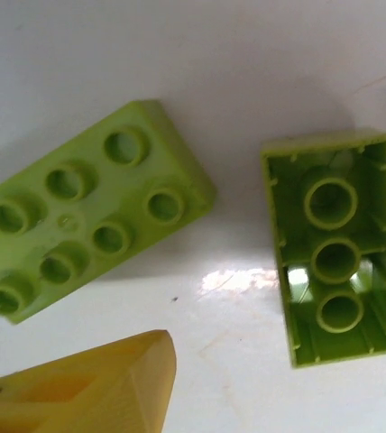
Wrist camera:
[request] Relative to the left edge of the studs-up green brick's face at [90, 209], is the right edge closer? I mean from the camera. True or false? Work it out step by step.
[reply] Normal (right, down, forward): x=-0.14, y=0.32, z=-0.94
Result: true
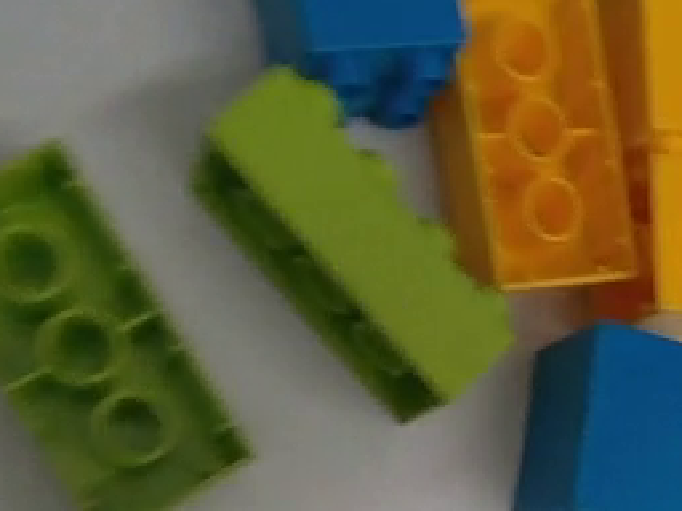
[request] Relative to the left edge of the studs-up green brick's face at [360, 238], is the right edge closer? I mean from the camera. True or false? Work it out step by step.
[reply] Normal (right, down, forward): x=0.19, y=-0.25, z=-0.95
Result: false
